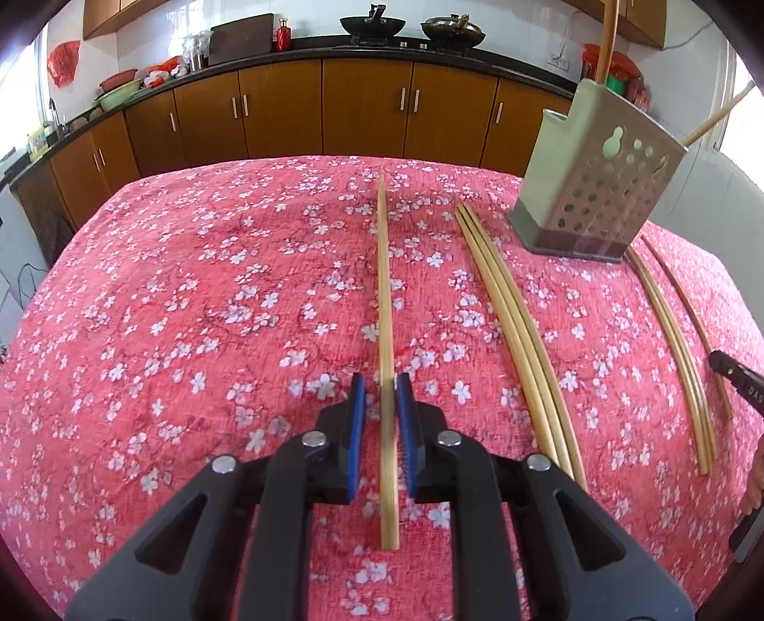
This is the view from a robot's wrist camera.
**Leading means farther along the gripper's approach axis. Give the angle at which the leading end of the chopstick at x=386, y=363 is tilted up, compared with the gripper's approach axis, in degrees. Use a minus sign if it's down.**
36

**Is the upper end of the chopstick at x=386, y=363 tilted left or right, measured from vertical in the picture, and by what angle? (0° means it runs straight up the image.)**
left by 1°

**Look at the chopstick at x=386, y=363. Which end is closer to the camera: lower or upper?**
lower

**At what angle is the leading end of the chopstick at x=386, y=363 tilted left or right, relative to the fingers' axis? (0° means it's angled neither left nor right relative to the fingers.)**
left by 1°

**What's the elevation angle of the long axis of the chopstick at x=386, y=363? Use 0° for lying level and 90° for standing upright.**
0°

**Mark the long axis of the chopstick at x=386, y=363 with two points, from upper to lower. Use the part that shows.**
x=380, y=174 and x=390, y=550

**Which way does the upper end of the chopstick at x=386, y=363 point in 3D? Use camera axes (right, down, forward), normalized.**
[-0.02, -0.78, 0.62]

